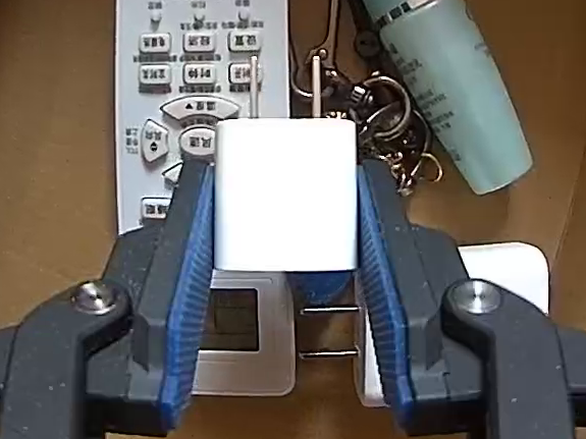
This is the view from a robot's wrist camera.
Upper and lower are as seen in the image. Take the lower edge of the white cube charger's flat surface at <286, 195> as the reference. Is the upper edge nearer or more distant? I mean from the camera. More distant
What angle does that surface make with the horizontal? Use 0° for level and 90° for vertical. 13 deg
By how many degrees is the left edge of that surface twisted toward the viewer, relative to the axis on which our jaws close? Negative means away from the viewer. 0
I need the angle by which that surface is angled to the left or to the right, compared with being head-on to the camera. 0 deg
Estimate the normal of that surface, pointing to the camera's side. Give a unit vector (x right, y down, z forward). [0.01, -0.14, -0.99]
